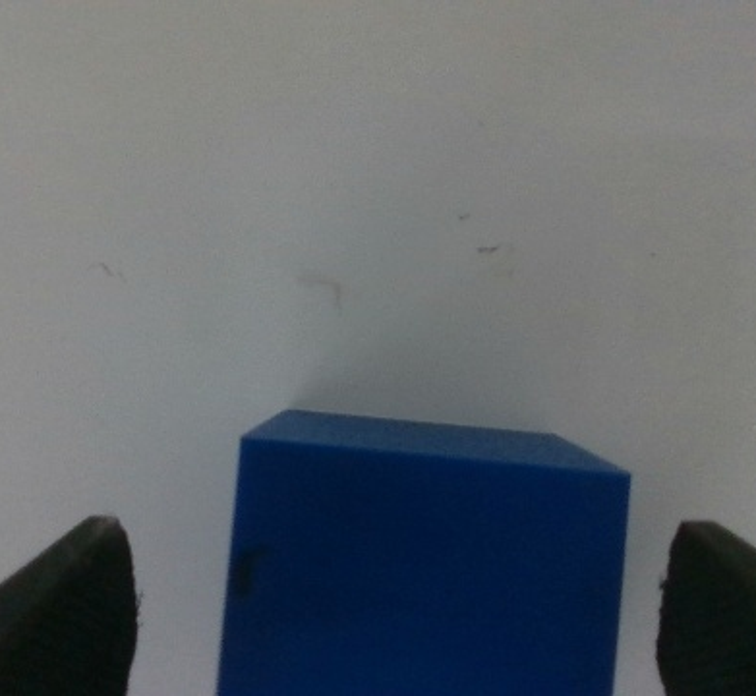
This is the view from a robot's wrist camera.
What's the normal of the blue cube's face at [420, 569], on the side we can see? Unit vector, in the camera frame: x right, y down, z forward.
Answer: [0.01, -0.11, -0.99]
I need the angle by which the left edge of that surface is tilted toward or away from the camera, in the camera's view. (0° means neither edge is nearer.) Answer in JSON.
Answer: {"direction": "toward", "degrees": 4}
